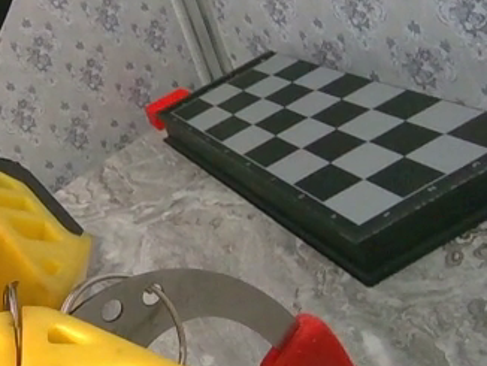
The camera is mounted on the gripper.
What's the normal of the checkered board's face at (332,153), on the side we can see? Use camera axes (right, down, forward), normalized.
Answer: (-0.26, -0.79, -0.55)
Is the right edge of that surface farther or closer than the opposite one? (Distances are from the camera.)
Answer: closer
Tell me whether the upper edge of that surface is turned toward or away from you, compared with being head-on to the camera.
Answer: away
